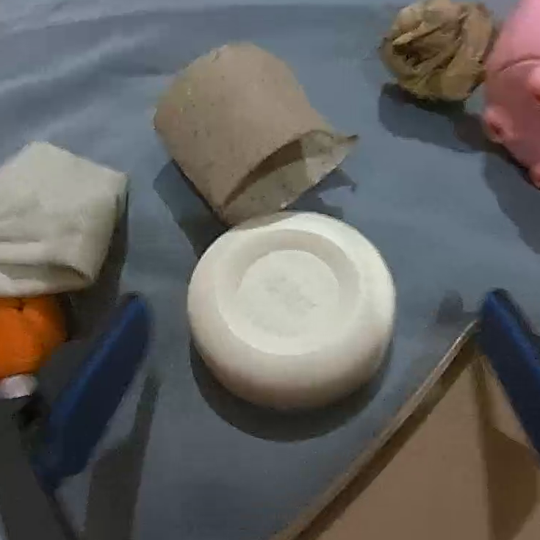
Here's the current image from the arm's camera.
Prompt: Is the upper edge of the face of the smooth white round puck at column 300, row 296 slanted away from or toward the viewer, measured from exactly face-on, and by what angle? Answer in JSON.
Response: {"direction": "away", "degrees": 24}

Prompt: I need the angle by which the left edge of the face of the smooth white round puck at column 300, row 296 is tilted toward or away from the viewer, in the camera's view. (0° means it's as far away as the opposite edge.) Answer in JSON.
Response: {"direction": "away", "degrees": 3}

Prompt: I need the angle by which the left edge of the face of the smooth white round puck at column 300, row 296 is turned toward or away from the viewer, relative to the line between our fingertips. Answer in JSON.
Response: {"direction": "away", "degrees": 2}

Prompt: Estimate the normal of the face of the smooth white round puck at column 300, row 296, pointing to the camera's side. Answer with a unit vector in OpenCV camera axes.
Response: [-0.10, -0.46, -0.88]

